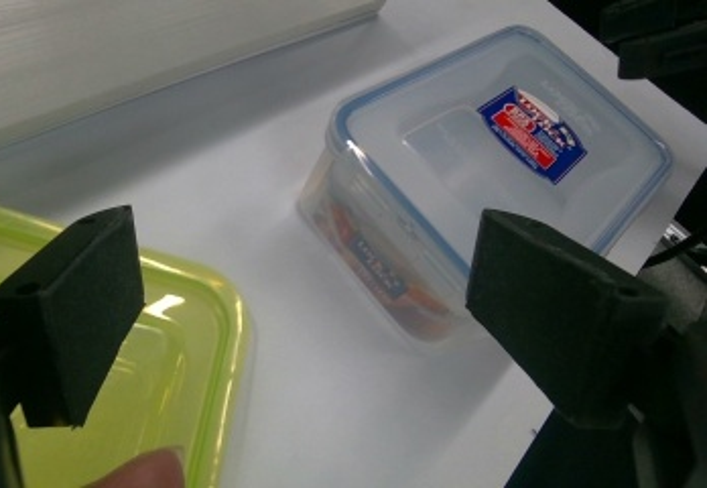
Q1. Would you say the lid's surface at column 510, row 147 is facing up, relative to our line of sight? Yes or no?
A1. yes

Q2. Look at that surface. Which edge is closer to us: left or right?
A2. left

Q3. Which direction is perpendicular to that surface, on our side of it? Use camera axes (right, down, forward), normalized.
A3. x=0.41, y=-0.45, z=-0.80

